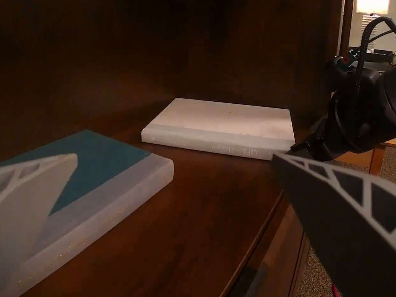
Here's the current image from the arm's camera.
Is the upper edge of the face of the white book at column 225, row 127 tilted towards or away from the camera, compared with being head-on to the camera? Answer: Away from the camera.
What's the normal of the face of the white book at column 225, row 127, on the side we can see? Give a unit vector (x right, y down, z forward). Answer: [0.04, -0.89, -0.46]
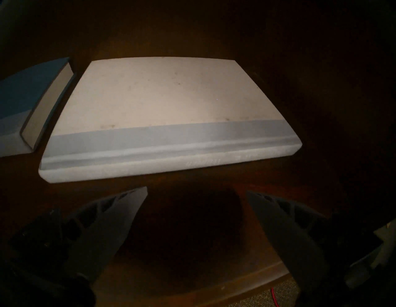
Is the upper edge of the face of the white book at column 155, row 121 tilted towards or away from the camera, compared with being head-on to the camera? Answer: Away from the camera.
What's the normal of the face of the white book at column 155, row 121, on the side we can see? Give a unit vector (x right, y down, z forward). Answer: [0.13, -0.58, -0.80]
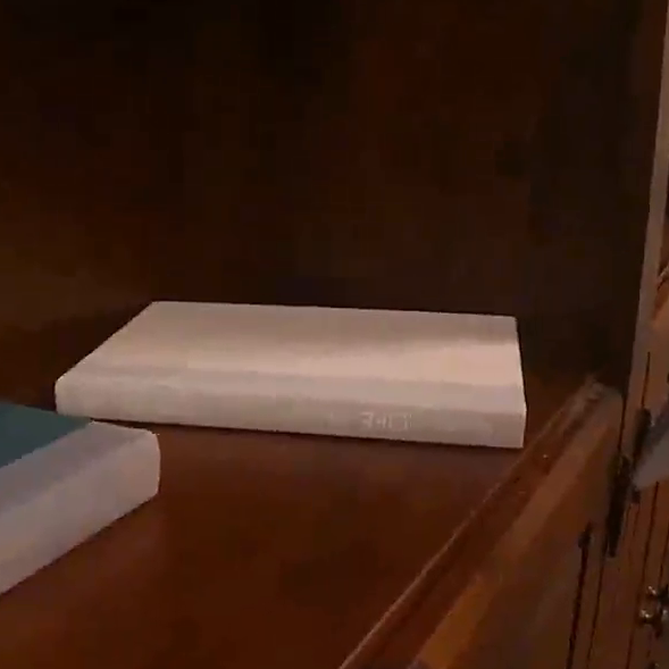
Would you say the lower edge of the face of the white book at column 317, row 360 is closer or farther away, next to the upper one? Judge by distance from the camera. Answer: Closer.
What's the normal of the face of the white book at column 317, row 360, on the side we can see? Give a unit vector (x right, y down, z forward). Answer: [0.03, -0.96, -0.27]
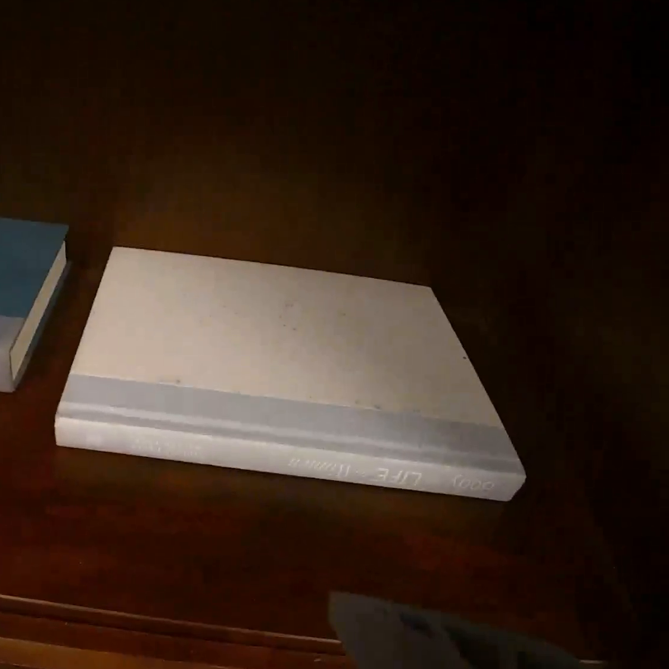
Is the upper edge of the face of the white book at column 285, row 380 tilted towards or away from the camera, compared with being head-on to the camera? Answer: Away from the camera.
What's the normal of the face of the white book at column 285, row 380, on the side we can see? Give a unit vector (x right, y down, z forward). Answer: [0.25, -0.83, -0.50]
